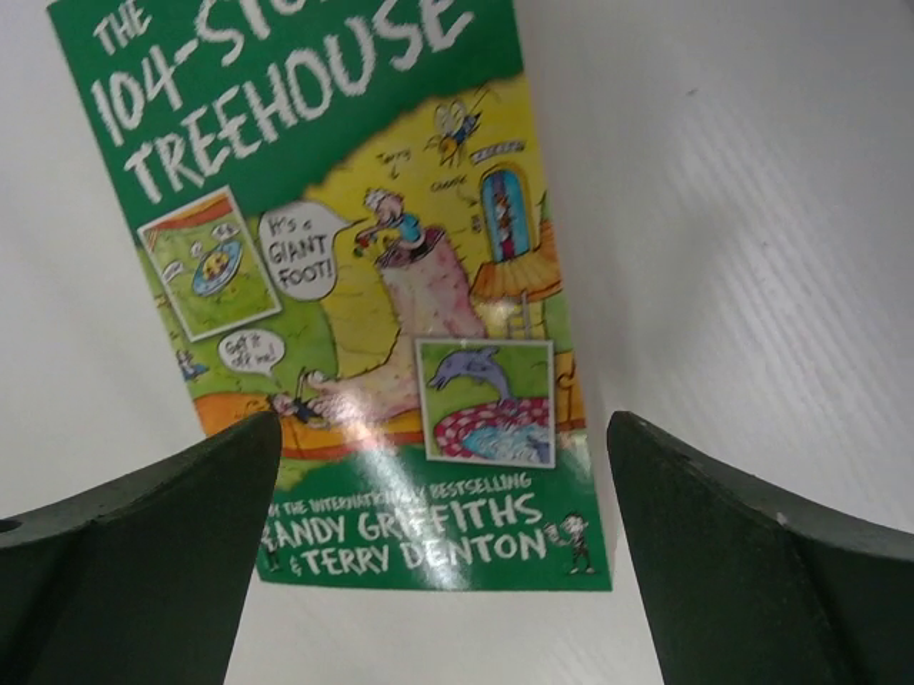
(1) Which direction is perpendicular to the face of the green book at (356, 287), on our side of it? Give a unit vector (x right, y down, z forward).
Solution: (-0.26, 0.31, -0.91)
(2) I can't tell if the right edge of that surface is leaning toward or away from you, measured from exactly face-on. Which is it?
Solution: toward me
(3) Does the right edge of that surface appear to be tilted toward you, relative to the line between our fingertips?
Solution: yes
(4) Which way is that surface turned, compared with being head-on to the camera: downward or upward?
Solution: downward
